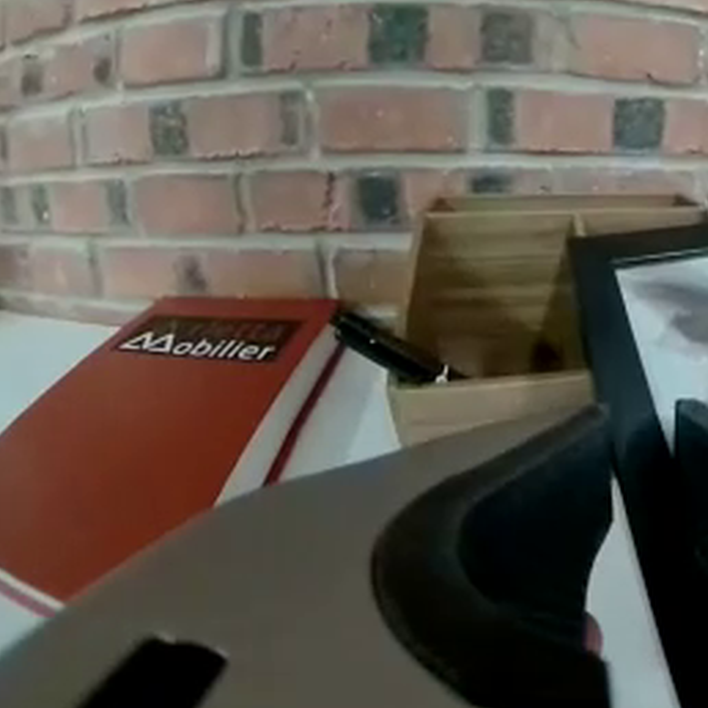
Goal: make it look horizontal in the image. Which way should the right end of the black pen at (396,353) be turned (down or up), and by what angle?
turn it 28° up
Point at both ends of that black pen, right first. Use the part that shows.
(458,384) and (333,318)
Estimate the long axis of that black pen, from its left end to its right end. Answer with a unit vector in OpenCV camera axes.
[0.88, 0.48, 0.03]
